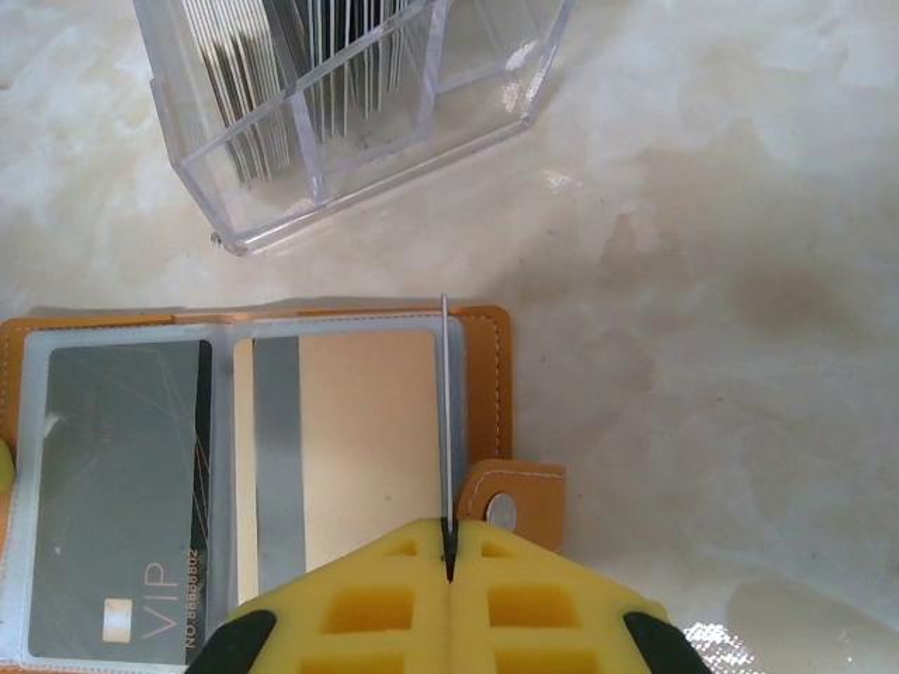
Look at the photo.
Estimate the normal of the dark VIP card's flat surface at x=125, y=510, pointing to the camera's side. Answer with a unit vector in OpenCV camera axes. x=-0.20, y=-0.09, z=-0.98
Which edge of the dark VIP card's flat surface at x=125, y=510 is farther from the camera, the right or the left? Left.
